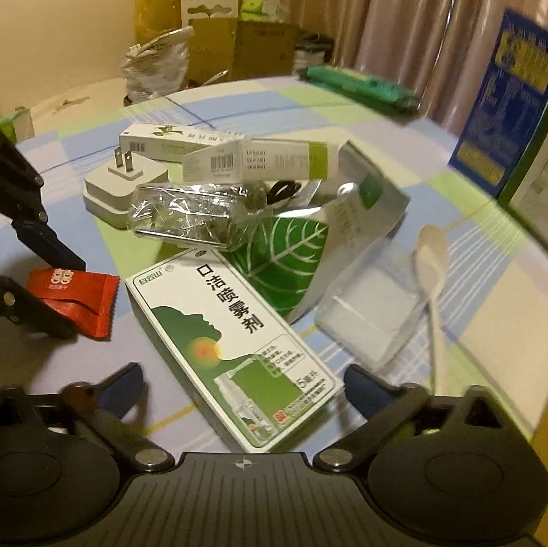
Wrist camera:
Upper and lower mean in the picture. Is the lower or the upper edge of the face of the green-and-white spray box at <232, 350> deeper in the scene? Upper
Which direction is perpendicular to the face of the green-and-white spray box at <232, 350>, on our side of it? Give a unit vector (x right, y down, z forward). [0.15, -0.64, -0.75]
